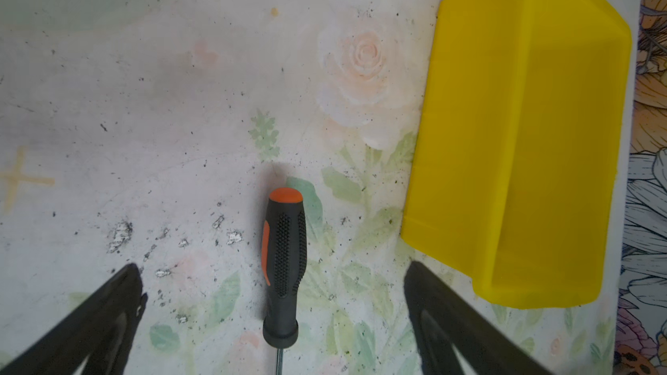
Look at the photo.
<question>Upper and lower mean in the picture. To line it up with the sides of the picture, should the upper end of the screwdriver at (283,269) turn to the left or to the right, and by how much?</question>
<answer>turn it 3° left</answer>
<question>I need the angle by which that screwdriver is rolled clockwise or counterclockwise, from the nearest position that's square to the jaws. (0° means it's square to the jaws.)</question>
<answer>3° CW</answer>
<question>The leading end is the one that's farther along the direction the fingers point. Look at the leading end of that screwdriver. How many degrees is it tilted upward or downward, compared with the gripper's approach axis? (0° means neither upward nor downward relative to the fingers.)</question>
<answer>69° up</answer>
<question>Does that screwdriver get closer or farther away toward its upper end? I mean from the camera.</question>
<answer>closer</answer>
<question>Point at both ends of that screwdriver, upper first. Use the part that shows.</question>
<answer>(287,187) and (278,374)</answer>
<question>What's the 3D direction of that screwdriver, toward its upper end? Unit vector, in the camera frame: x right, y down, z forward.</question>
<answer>x=0.09, y=-0.96, z=-0.28</answer>
